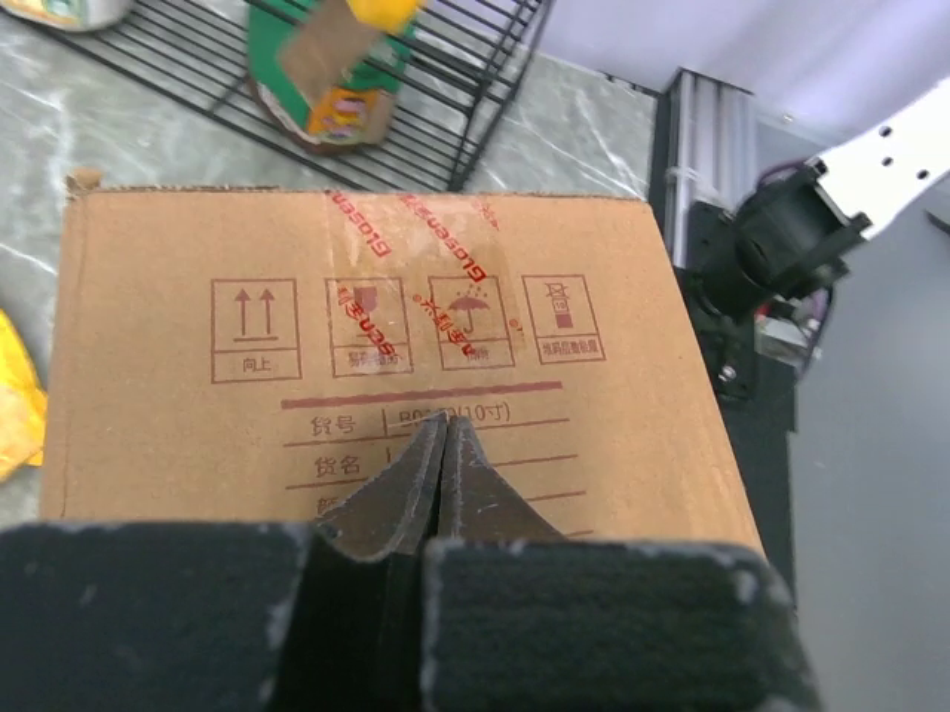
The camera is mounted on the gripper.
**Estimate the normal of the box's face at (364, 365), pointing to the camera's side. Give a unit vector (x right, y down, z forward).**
[0.24, -0.39, -0.89]

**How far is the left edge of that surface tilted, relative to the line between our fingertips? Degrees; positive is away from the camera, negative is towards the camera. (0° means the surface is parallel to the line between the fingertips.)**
-14

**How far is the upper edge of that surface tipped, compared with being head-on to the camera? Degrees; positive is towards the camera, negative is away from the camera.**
-22

